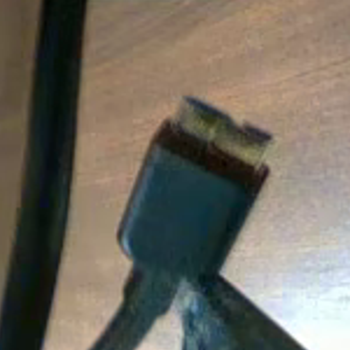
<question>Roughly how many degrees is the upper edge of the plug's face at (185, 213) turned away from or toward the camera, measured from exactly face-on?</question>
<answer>Toward the camera by 29°</answer>
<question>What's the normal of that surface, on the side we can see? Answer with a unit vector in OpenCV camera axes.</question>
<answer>x=-0.16, y=0.44, z=-0.89</answer>
